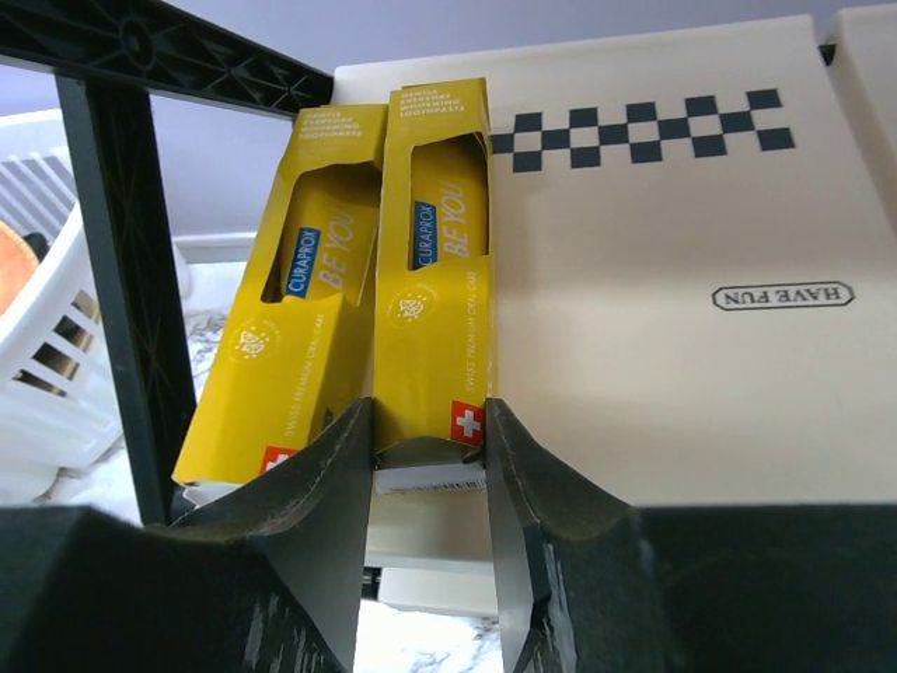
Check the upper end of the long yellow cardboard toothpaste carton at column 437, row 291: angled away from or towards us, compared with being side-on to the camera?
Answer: Away from us
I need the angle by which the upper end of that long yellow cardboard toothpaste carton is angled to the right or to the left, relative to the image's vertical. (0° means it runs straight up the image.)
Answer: 0 degrees
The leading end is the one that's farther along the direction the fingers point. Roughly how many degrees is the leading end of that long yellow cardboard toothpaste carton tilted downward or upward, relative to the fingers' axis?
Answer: 7 degrees upward
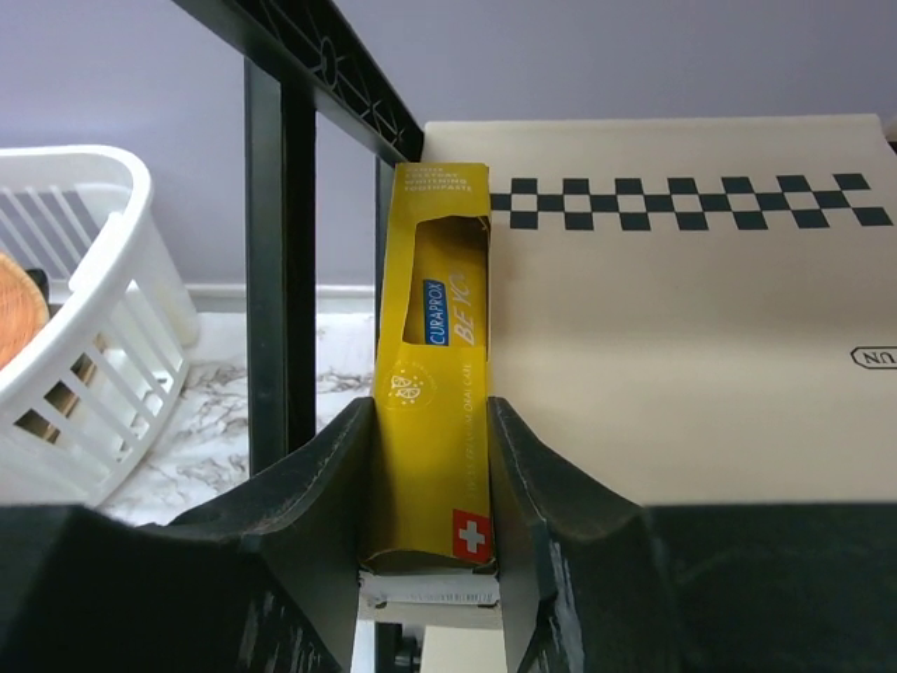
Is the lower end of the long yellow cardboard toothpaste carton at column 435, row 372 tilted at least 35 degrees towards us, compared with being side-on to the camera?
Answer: Yes
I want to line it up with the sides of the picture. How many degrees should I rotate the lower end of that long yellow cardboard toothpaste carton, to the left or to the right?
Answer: Turn it 2 degrees to the right
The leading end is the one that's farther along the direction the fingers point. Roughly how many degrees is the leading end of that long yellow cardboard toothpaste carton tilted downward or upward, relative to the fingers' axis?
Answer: 0 degrees
